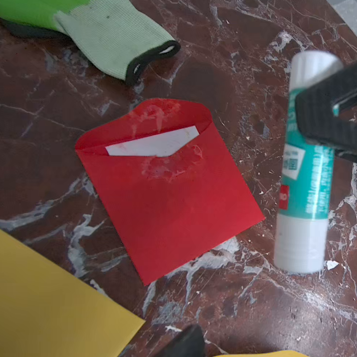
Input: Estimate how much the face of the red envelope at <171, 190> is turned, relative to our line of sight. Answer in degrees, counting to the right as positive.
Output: 4
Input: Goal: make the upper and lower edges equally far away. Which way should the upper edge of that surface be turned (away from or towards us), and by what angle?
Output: Turn it 20° towards us
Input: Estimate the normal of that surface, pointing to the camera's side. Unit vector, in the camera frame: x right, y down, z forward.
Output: [0.09, -0.38, -0.92]
